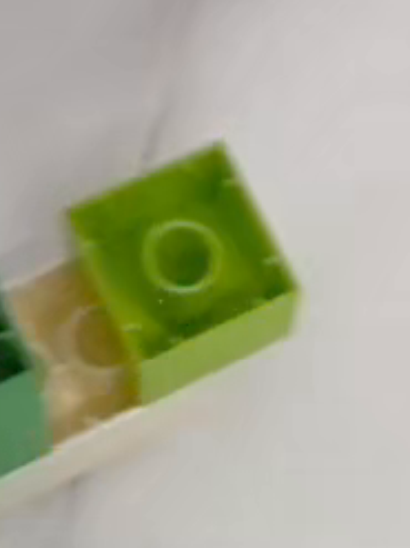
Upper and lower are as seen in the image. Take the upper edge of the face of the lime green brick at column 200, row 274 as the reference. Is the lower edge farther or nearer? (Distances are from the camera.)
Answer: nearer
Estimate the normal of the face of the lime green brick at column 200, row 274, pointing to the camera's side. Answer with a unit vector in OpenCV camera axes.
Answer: [-0.06, -0.20, -0.98]
